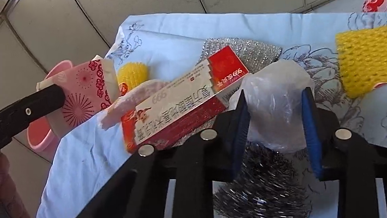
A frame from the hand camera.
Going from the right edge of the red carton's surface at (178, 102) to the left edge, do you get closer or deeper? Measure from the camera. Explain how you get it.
Normal (right, down, forward): (-0.47, -0.38, -0.79)
Result: Deeper
